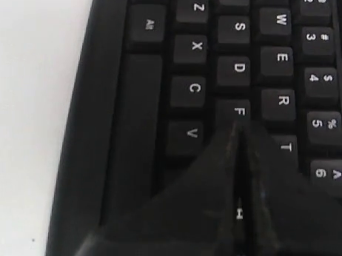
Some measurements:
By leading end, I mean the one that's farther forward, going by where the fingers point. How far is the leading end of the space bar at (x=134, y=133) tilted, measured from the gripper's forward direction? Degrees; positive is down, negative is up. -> -50
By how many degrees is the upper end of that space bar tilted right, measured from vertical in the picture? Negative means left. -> 5
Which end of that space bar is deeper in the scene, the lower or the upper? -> the upper end
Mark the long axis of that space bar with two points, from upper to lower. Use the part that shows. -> (x=141, y=53) and (x=125, y=222)
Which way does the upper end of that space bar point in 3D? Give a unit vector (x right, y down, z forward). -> (0.04, -0.98, 0.17)
